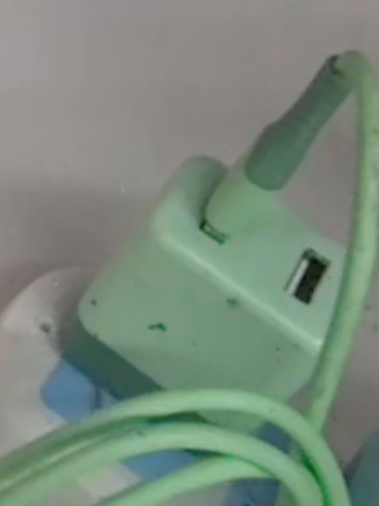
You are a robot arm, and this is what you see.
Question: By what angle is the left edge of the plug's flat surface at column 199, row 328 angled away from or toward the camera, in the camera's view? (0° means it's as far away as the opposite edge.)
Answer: 22° away.

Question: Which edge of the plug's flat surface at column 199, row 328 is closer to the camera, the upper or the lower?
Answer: Upper.

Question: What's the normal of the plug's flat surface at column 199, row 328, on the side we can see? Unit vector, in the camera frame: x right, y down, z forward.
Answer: (-0.32, 0.52, -0.80)

